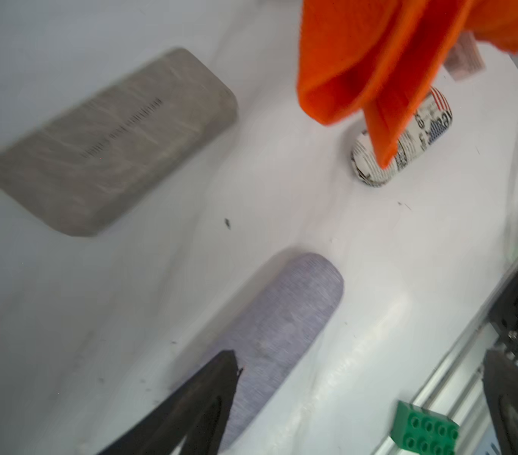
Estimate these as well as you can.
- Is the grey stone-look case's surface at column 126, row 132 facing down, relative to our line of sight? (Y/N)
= N
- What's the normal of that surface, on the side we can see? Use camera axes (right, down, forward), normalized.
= (-0.02, -0.18, -0.98)
